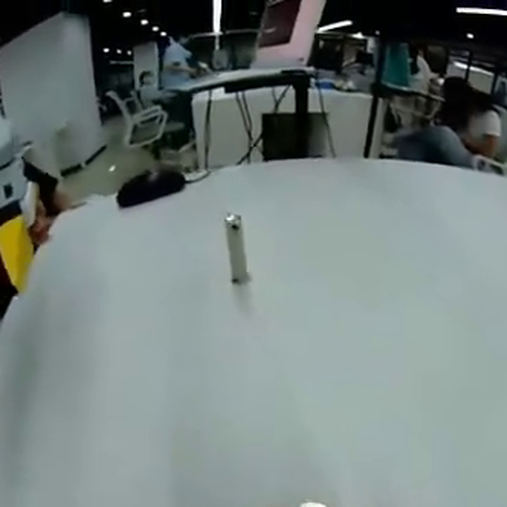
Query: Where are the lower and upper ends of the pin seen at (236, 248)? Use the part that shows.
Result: (240, 283) and (232, 212)
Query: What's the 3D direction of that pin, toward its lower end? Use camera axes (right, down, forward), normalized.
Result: [0.07, 0.81, 0.58]
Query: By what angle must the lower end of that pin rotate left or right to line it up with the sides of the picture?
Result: turn it 7 deg left
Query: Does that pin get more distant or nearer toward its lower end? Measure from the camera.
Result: more distant
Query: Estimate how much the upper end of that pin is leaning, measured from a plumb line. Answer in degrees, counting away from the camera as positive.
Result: -2
